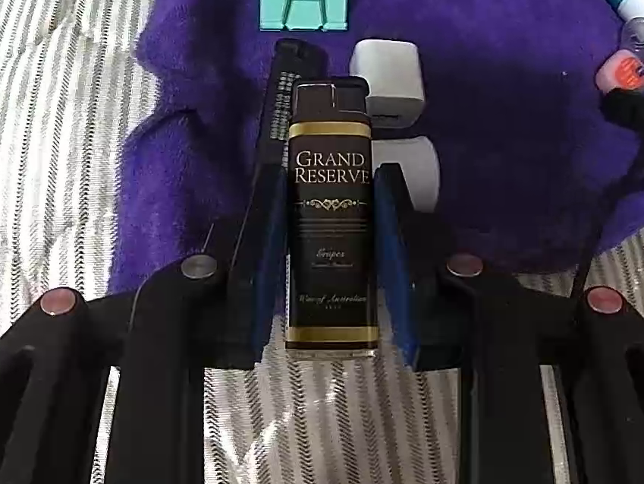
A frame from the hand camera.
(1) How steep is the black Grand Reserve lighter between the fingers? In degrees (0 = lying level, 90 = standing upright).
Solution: 4°.
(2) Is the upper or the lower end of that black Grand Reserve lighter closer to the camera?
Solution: Lower.
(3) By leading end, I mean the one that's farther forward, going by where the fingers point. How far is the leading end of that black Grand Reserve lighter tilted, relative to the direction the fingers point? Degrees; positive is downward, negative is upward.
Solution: -44
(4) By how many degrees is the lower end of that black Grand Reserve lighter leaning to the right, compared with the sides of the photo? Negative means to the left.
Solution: 0
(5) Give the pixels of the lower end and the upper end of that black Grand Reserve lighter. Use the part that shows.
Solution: x=333, y=352 and x=333, y=77
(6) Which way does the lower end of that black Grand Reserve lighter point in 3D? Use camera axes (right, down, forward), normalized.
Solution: x=-0.01, y=0.99, z=-0.14
